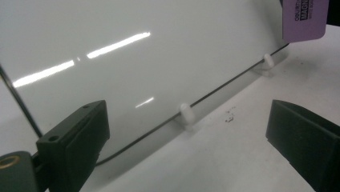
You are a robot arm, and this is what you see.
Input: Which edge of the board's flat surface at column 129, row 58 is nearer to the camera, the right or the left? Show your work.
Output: Normal (right, down, forward): [0.44, -0.09, -0.89]
Result: The left edge
